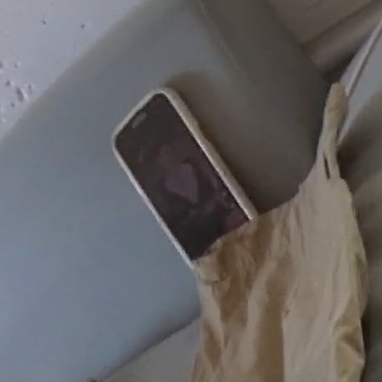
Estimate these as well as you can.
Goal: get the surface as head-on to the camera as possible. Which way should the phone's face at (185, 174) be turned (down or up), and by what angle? Turn it up by 14°.
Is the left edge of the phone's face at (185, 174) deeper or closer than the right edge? Deeper.
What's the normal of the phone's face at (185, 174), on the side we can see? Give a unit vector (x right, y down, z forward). [-0.52, 0.23, -0.83]
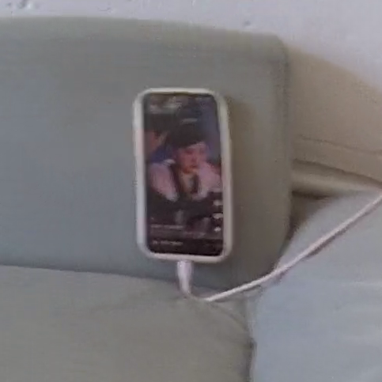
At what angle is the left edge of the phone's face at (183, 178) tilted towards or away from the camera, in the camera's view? Away from the camera by 4°.
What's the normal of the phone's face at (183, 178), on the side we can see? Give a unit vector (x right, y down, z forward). [-0.05, -0.19, -0.98]
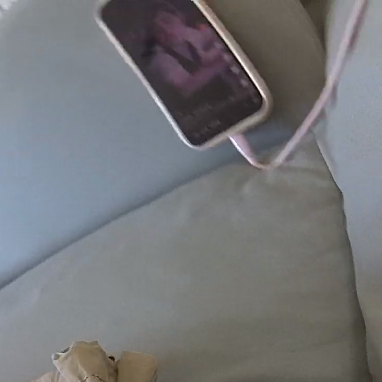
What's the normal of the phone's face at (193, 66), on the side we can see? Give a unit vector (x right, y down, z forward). [-0.40, 0.27, -0.88]
